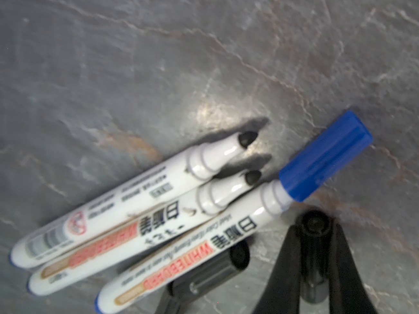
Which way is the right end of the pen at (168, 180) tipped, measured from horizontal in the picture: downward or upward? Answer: Up
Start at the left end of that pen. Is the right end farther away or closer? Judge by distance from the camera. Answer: Closer
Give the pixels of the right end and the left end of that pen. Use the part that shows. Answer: (257, 133) and (12, 263)
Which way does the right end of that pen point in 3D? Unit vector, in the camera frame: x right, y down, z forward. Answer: (0.73, -0.37, -0.57)
